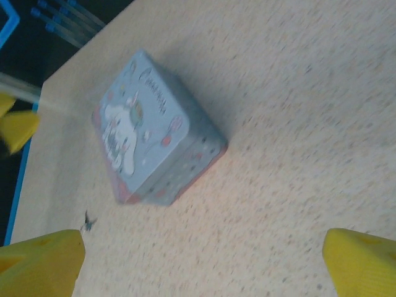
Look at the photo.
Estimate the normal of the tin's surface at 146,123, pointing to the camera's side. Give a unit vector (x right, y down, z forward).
x=-0.61, y=-0.24, z=-0.76

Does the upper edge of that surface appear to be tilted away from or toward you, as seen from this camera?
away from me

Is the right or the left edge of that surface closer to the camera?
the right edge

